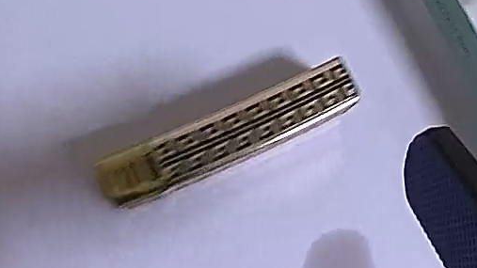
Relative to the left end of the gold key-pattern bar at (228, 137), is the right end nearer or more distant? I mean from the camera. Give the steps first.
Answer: Ends: right (352, 78); left (101, 189)
Axis, left to right (right, down, forward): x=0.89, y=-0.40, z=0.22
Result: More distant
